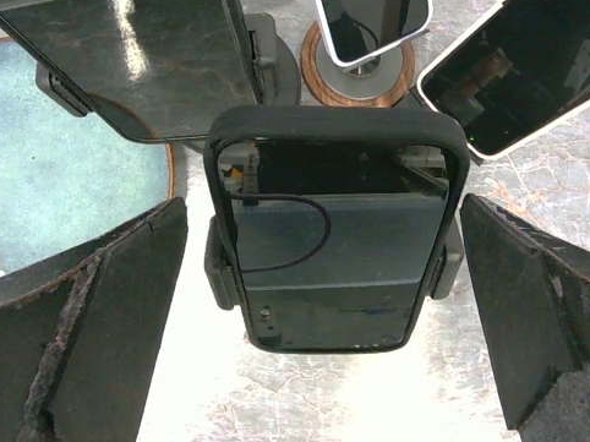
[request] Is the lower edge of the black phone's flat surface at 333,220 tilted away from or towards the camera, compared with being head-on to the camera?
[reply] away
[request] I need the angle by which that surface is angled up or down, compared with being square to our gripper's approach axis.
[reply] 4° up
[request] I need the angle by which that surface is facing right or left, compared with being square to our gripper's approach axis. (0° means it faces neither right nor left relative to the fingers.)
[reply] 0°
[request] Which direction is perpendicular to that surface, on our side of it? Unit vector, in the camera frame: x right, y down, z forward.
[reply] x=-0.04, y=0.82, z=-0.58
